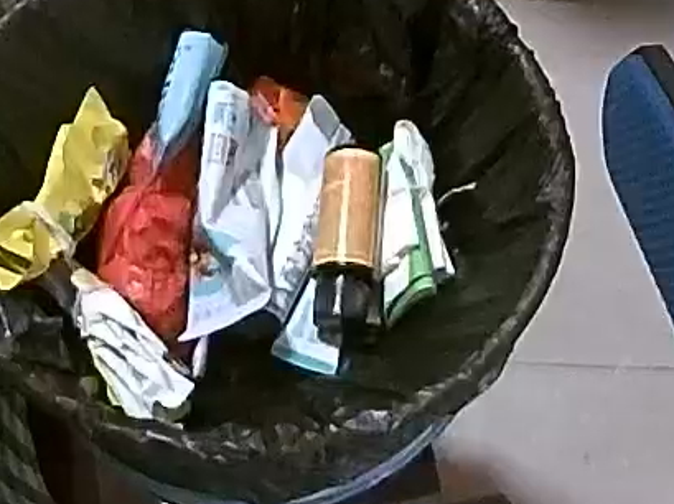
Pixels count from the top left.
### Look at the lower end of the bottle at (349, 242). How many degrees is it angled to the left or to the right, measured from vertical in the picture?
to the left by 2°

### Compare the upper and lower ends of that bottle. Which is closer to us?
the lower end

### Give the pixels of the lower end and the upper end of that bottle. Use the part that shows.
(345, 343) and (351, 140)

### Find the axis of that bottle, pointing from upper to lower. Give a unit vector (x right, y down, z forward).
[-0.03, 0.94, -0.33]

